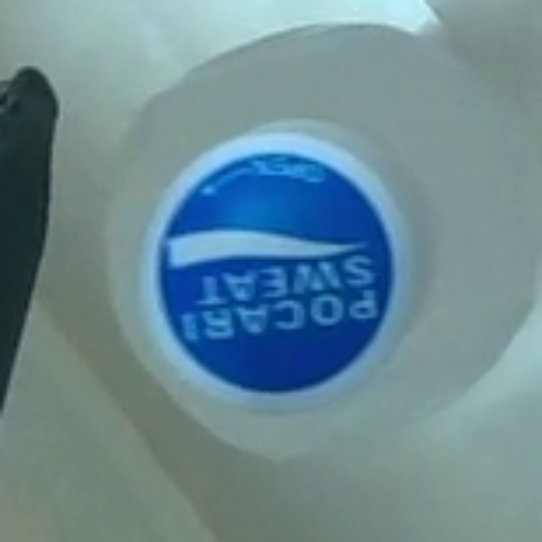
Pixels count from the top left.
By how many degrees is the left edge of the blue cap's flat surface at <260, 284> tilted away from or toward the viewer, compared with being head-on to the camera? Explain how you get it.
Normal (right, down, forward): (-0.11, 0.05, -0.99)
Result: 7 degrees away
